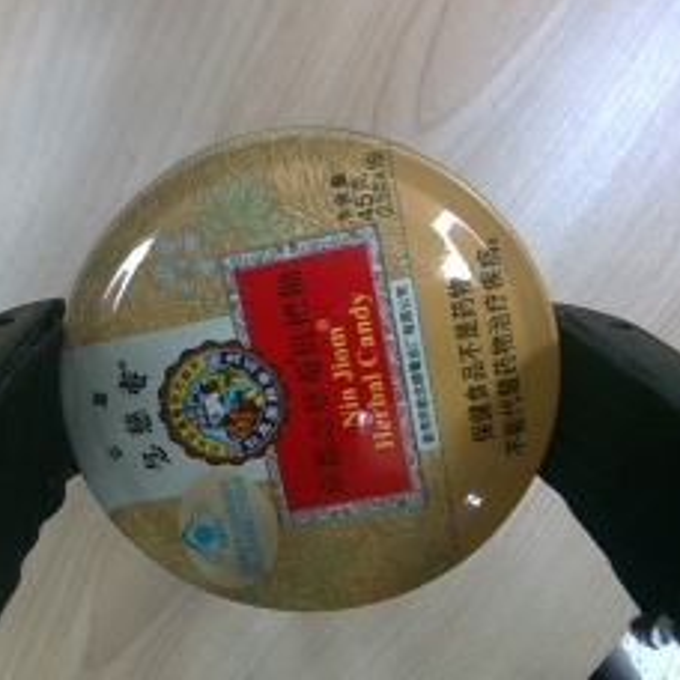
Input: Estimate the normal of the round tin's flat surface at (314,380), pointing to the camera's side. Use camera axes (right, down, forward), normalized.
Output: (0.12, 0.21, -0.97)
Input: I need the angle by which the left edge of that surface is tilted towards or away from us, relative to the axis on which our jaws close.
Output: Away by 2 deg
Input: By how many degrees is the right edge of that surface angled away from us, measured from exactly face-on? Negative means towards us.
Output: 5
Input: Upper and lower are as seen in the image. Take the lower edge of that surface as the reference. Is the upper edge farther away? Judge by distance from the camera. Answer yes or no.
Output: No
